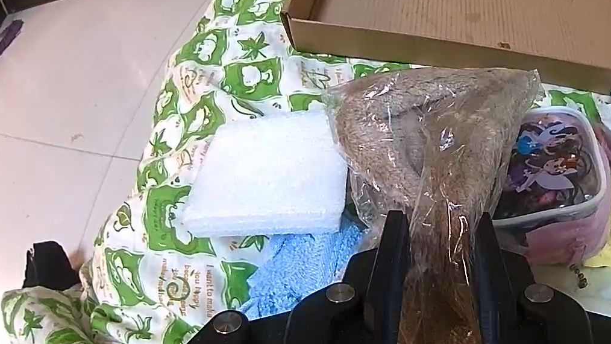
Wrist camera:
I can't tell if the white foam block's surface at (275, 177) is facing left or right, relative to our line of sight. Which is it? Left.
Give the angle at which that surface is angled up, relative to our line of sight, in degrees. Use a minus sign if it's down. 44
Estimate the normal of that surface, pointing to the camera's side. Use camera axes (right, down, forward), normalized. (-0.18, -0.68, -0.71)
